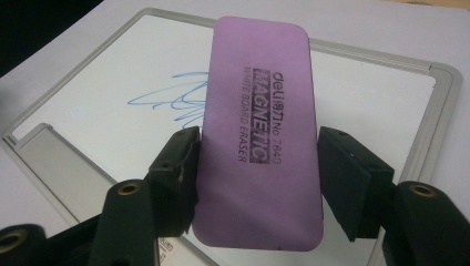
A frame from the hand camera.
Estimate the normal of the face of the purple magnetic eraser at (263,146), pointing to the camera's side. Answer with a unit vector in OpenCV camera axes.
[0.03, -0.33, -0.94]
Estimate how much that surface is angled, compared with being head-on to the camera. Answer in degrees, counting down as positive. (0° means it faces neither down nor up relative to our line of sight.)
-16
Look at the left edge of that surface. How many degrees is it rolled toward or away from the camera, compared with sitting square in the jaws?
1 degree toward
